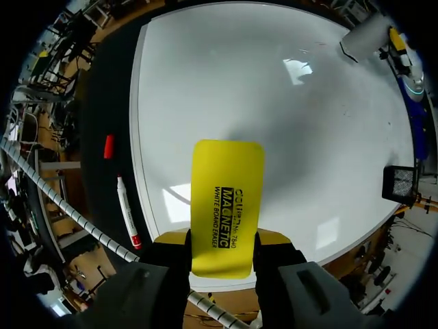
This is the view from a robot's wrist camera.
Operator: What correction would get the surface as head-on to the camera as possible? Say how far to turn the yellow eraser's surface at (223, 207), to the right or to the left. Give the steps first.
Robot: Normal (right, down, forward): x=-0.03, y=-0.09, z=-1.00
Result: 0°
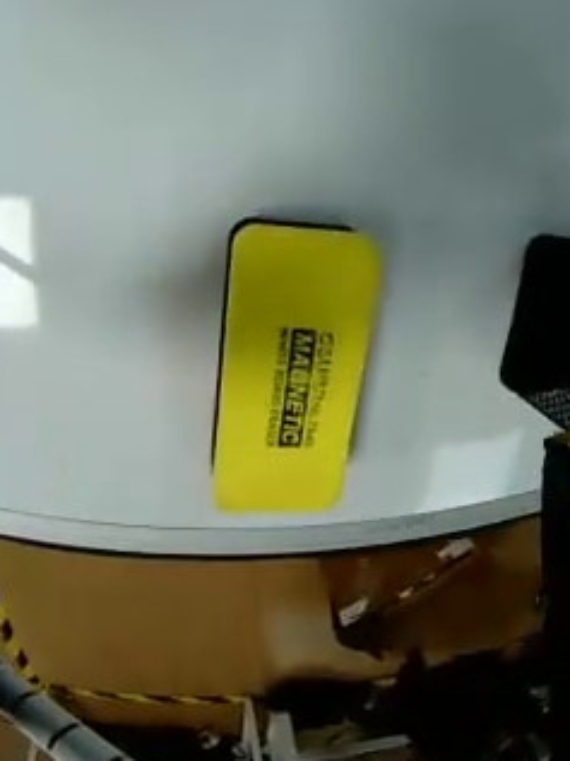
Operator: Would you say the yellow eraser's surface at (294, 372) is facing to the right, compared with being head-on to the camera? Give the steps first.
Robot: Normal (right, down, forward): x=0.12, y=0.41, z=-0.90
Result: Yes
